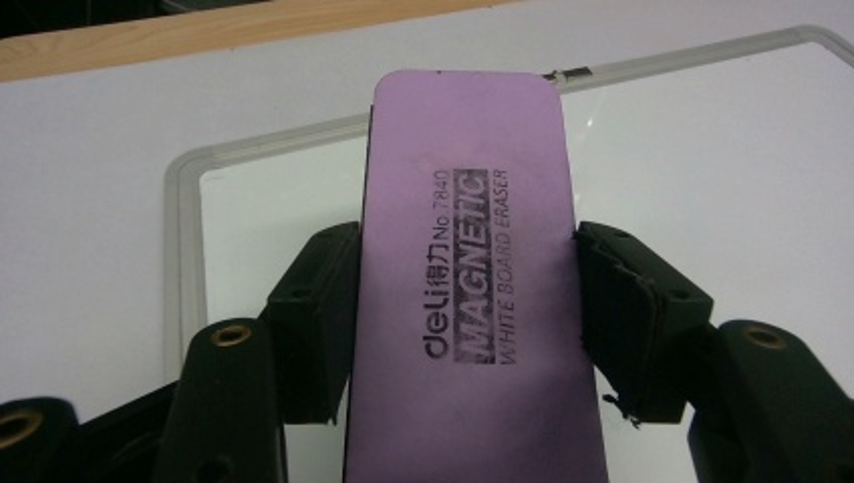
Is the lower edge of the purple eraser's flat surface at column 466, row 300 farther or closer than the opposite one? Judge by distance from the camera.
Closer
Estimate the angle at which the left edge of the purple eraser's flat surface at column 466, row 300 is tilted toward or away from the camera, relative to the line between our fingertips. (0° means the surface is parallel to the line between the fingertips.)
Toward by 1°
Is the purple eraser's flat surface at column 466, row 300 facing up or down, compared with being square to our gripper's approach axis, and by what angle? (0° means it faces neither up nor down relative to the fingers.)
Up by 39°
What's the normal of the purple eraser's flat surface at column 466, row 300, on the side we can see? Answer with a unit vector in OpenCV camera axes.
(0.02, -0.37, -0.93)
